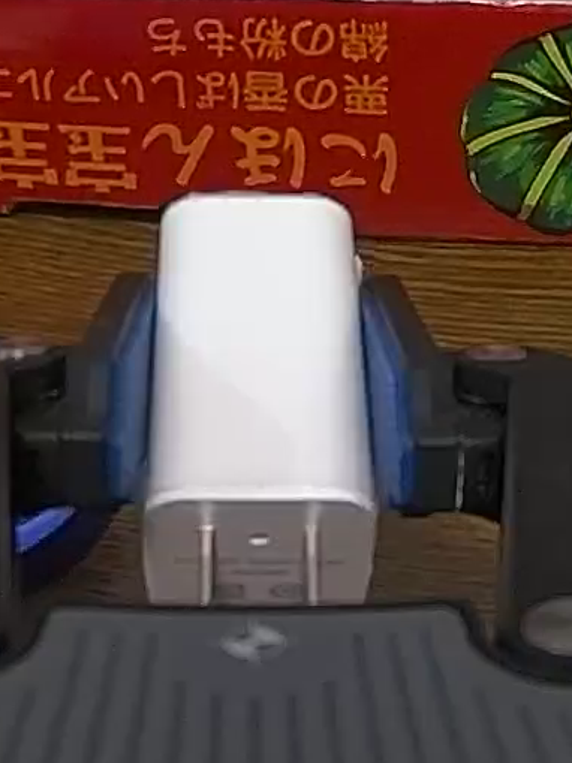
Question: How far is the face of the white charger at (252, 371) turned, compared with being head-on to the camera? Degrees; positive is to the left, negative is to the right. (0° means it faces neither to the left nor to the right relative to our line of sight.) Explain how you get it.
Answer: Normal (right, down, forward): (0.00, -0.59, -0.80)
Result: 2

